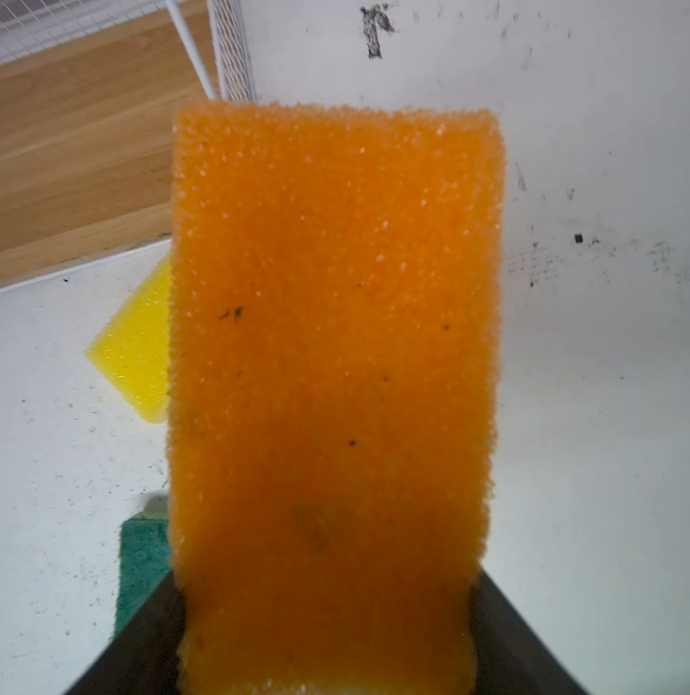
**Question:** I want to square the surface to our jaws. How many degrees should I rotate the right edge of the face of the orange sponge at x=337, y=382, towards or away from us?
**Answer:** Turn it 2° away from us

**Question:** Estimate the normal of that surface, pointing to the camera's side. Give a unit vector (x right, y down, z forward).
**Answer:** x=0.02, y=0.00, z=-1.00

